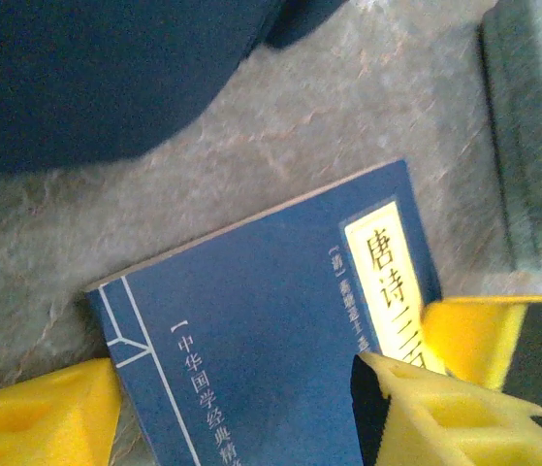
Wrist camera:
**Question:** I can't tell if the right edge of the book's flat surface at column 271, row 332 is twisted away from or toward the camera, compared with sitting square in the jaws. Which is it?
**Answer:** away from the camera

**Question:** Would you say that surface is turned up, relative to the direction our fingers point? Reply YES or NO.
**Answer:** YES

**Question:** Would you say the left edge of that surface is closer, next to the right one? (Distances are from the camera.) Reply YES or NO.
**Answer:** YES

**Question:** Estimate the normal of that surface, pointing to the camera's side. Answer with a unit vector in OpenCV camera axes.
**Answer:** [0.62, -0.07, -0.78]

